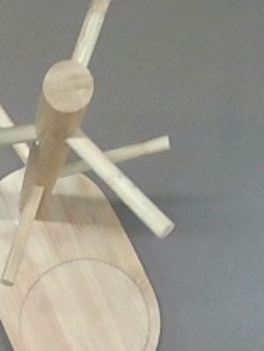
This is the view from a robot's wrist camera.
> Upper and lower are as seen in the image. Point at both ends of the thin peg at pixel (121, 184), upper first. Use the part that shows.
(72, 134) and (169, 232)
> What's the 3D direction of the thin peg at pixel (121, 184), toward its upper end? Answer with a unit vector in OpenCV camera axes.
x=-0.67, y=-0.65, z=0.36
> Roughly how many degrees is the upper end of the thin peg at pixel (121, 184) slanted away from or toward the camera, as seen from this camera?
21 deg away from the camera
